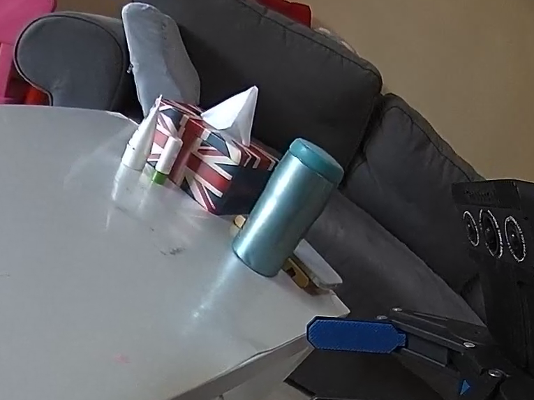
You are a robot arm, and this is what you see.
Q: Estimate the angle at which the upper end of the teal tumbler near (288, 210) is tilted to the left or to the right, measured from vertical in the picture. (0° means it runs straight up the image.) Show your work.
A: Ends: upper (323, 149); lower (251, 270)
Result: To the right by 31 degrees.
